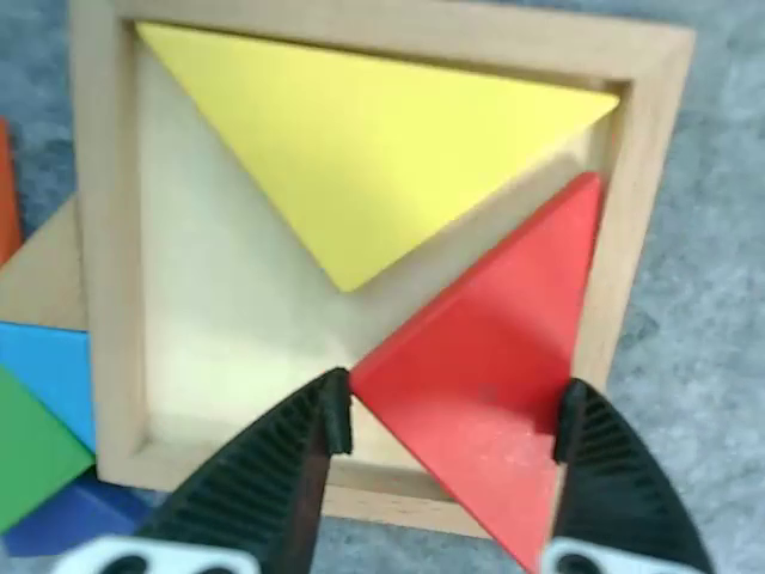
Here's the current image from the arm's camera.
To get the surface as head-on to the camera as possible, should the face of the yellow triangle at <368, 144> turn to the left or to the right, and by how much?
turn it to the right by 9°
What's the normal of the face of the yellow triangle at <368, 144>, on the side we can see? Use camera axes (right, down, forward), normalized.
x=-0.13, y=0.27, z=-0.95
